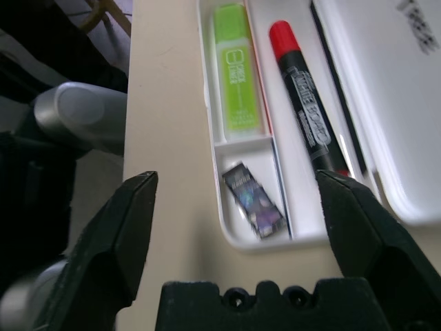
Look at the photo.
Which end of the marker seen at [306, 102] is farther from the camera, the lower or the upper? upper
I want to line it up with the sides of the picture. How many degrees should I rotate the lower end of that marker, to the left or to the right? turn it 20° left
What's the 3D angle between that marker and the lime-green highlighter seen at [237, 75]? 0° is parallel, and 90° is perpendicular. 7°
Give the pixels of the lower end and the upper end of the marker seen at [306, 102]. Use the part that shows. [333, 179] and [277, 21]
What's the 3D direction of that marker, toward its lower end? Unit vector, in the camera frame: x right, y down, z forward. (0.16, 0.91, -0.39)
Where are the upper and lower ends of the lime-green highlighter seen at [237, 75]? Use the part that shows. [229, 4] and [243, 138]
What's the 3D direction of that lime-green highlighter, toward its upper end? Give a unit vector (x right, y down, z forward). (-0.06, -0.94, 0.34)
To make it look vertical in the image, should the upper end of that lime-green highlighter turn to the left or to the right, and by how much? turn it 6° right
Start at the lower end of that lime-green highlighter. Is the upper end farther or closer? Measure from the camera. farther
